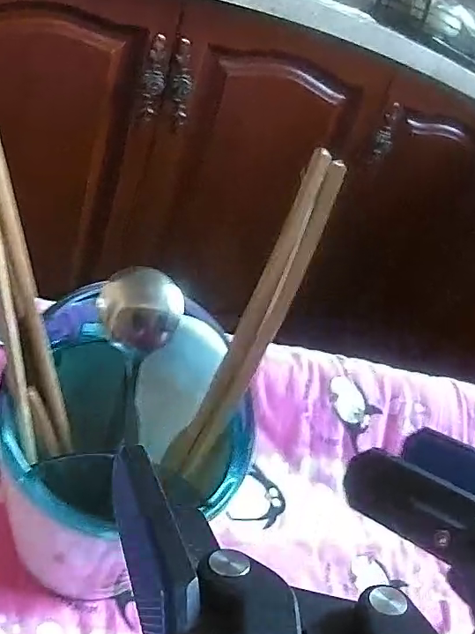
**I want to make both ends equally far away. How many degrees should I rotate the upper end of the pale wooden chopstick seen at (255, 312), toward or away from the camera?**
Turn it away from the camera by 22 degrees

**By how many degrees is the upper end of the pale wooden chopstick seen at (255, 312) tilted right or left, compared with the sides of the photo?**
Right by 26 degrees

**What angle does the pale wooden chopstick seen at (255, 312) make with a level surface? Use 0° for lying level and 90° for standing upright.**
76 degrees

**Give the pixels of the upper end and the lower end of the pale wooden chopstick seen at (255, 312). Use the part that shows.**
(326, 149) and (171, 469)

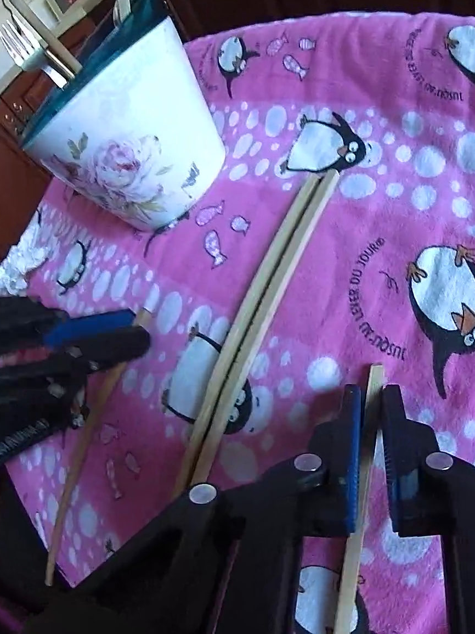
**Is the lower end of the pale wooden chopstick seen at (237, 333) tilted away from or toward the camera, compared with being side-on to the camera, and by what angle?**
Toward by 7 degrees

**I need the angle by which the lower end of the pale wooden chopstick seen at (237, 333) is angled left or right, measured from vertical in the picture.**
Left by 23 degrees

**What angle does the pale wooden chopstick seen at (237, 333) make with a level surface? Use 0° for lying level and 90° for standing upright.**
1 degree

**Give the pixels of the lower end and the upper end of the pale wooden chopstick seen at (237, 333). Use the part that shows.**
(178, 498) and (315, 174)

